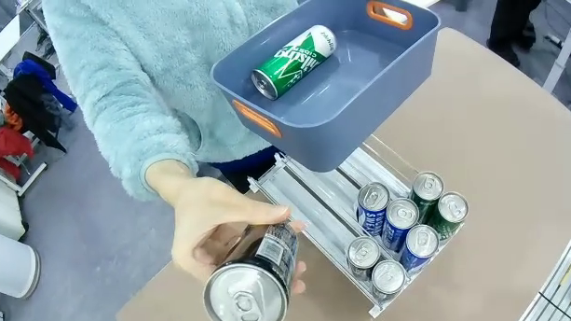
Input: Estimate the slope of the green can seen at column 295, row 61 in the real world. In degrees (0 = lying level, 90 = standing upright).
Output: 0 deg.
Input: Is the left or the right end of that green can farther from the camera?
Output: Right.
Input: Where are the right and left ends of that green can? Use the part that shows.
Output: column 331, row 31 and column 260, row 92
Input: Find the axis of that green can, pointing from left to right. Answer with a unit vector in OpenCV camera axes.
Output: (0.68, -0.69, 0.24)
